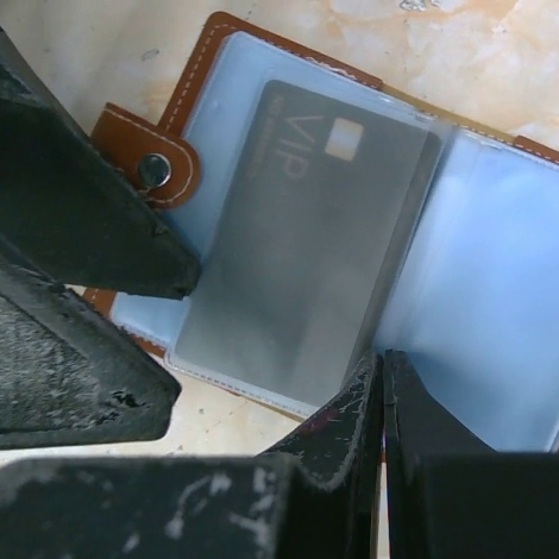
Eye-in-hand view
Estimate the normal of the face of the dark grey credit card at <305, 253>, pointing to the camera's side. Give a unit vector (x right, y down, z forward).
[-0.26, 0.00, -0.97]
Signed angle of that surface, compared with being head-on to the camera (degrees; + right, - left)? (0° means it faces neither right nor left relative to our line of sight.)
-12
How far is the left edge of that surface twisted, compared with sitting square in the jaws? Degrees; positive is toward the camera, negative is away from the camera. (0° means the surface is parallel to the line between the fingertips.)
-2
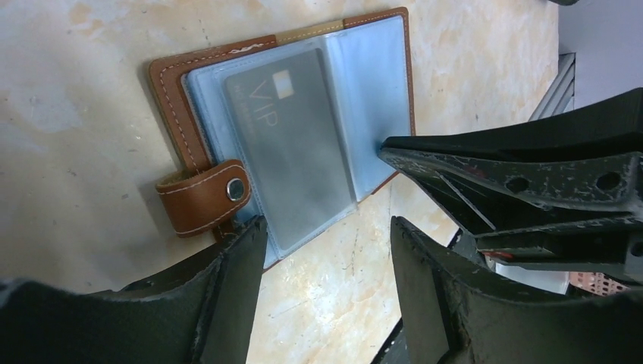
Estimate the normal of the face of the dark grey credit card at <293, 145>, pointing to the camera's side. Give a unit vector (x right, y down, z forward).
[0.69, 0.17, -0.70]
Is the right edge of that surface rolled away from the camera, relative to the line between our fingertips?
Yes.
